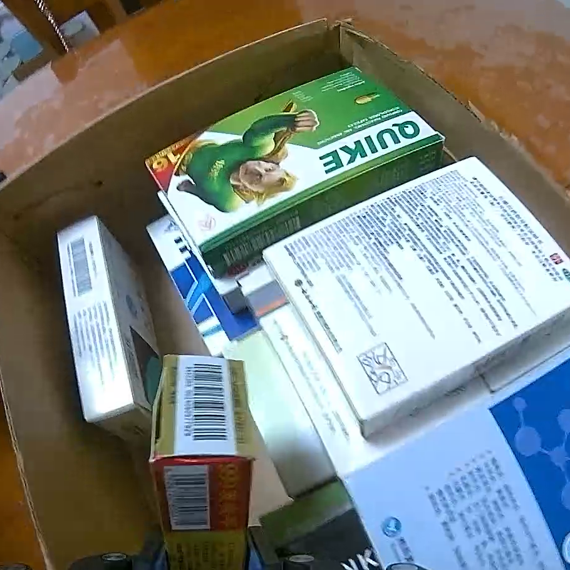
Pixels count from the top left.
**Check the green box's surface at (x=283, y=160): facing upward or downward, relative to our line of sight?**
Upward

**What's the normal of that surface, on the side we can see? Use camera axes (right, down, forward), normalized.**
(-0.15, -0.48, -0.87)

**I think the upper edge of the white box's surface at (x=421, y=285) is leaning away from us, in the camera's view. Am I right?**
Yes

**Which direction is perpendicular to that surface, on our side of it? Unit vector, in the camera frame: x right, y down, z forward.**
(-0.20, -0.50, -0.84)

